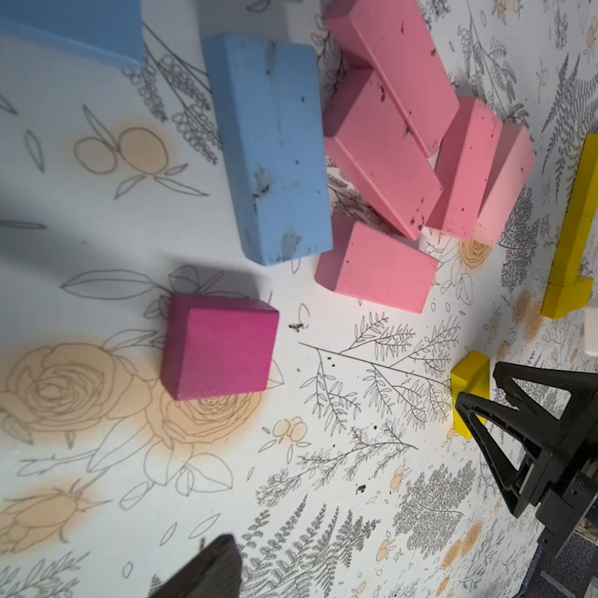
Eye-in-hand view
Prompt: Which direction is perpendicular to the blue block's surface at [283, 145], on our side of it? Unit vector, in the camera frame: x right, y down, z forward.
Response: [0.52, 0.28, -0.81]

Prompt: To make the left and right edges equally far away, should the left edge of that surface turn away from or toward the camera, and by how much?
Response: Turn it 30° away from the camera.

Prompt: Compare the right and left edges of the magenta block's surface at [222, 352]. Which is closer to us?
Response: Left.

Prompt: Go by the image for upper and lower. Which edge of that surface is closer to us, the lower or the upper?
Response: Upper.

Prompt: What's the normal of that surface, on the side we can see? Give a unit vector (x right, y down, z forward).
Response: [0.51, 0.26, -0.82]

